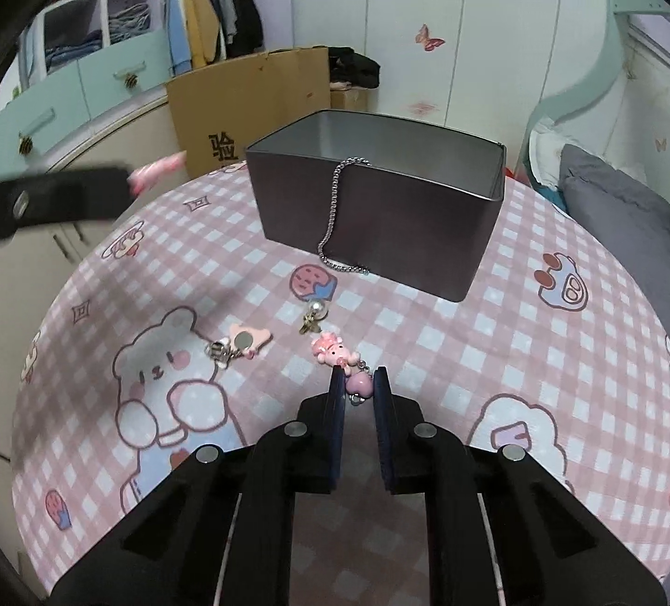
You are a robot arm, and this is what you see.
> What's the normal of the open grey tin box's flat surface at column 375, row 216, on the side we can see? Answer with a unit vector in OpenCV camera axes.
(-0.46, 0.72, -0.52)
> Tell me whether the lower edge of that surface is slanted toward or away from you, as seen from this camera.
Away
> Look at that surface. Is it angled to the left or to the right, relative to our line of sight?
Left
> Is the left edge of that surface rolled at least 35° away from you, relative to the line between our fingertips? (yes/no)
No
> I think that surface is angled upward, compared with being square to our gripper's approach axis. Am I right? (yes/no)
No
